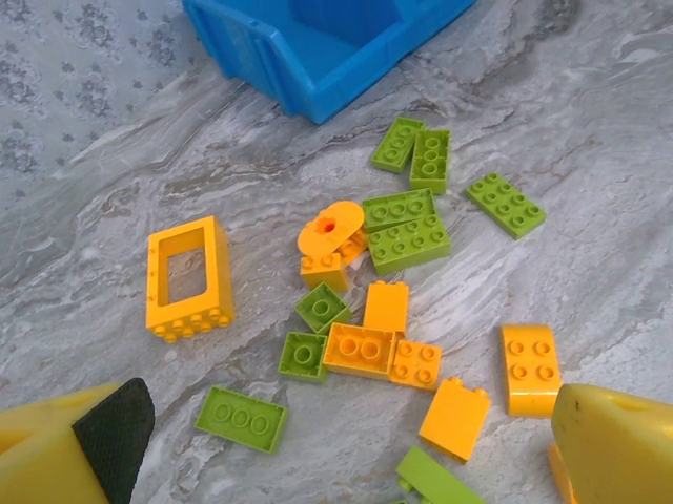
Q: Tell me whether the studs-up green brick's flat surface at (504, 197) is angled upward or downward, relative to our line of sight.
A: Upward
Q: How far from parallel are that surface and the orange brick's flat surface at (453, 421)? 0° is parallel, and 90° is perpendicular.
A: 2°
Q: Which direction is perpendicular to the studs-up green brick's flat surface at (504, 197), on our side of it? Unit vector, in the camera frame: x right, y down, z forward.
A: x=-0.25, y=-0.50, z=-0.83
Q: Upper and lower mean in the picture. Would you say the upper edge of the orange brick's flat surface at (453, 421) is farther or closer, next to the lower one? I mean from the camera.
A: Farther
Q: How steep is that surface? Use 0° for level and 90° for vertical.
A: 1°
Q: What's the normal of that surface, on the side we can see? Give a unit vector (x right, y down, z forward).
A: x=-0.22, y=-0.51, z=-0.83
